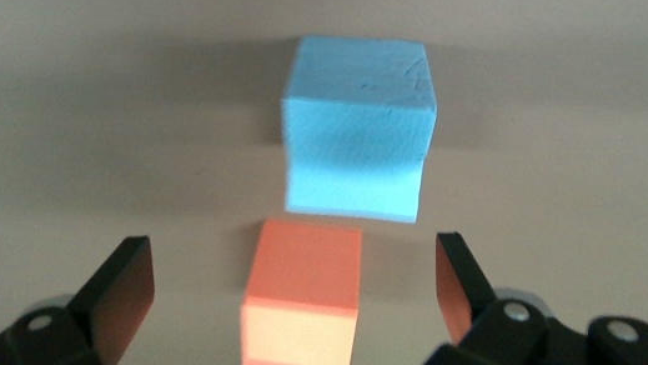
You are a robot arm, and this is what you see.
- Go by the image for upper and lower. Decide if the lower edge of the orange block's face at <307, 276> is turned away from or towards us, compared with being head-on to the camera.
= towards
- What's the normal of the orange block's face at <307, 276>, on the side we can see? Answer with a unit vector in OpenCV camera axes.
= (0.05, -0.75, -0.66)
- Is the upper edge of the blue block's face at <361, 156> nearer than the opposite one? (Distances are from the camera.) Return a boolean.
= true
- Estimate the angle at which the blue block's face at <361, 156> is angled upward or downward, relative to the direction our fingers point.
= down by 17 deg
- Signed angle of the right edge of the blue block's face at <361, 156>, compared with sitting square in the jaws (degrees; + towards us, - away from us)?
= 7
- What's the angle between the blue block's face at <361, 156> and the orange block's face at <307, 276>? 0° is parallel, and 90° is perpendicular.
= 86 deg
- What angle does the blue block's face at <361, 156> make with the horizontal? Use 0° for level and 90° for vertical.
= 5 deg
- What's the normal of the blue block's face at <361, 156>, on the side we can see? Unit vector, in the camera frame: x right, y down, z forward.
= (-0.11, 0.61, -0.79)
